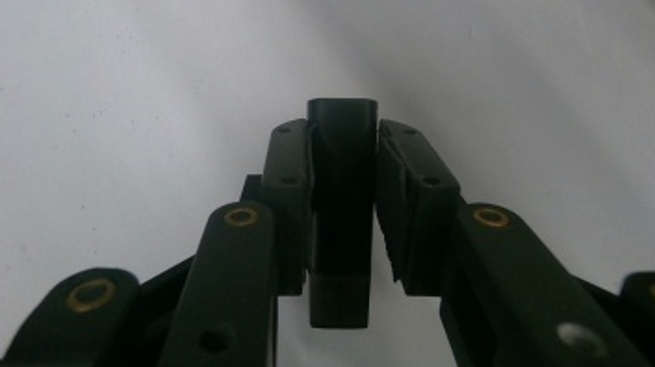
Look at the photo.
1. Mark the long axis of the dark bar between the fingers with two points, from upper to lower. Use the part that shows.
column 345, row 99 and column 337, row 328
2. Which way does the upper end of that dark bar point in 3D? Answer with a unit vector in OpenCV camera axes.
x=0.04, y=-0.99, z=-0.13
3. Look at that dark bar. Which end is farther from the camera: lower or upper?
Lower.
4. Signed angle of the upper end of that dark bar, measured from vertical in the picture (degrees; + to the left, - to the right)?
-2
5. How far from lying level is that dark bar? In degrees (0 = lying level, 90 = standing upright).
13 degrees.
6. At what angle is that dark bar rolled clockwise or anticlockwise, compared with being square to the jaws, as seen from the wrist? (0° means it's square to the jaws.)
2 degrees clockwise.
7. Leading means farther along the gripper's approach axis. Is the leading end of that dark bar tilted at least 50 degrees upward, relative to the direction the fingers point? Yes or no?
Yes.
